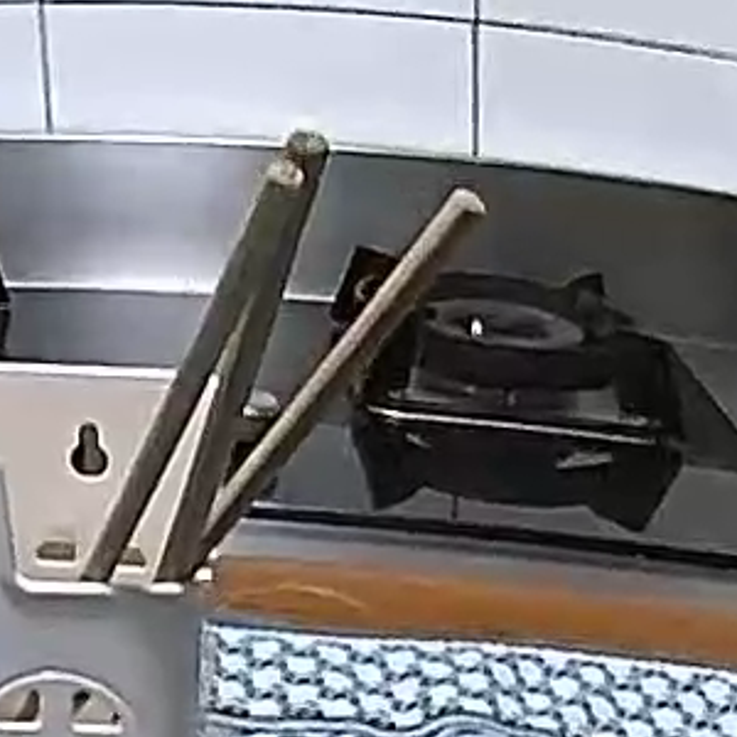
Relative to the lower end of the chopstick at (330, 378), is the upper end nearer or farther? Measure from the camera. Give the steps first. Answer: Ends: upper (475, 192); lower (181, 563)
Axis, lower to upper (right, down, forward): x=0.57, y=-0.69, z=-0.46
Result: nearer
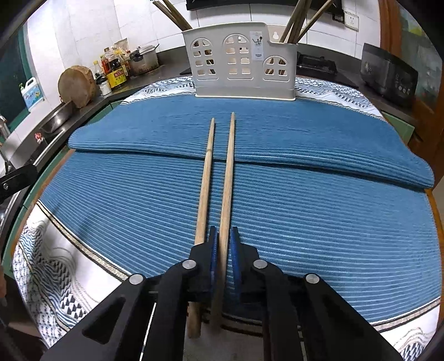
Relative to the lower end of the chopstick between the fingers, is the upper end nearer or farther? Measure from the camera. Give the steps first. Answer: Ends: upper (233, 112); lower (215, 330)
Axis, lower to upper (right, down, forward): x=0.08, y=-0.79, z=0.61
Result: farther
